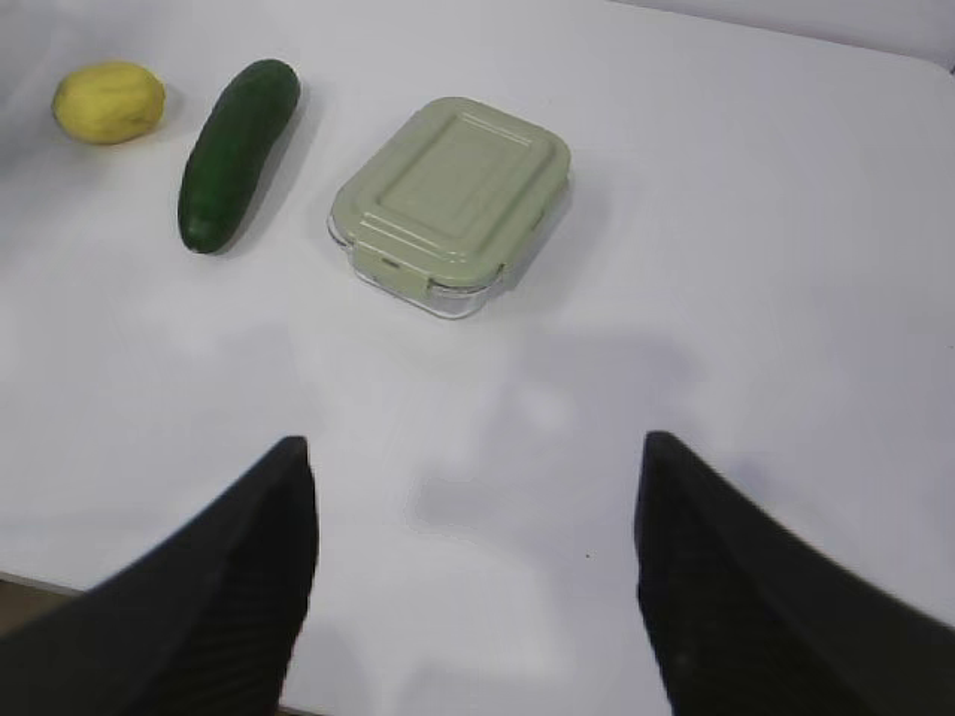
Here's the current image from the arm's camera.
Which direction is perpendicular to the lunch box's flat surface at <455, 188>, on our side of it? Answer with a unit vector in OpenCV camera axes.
x=0.11, y=-0.54, z=-0.83
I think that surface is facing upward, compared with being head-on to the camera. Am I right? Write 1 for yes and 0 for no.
1
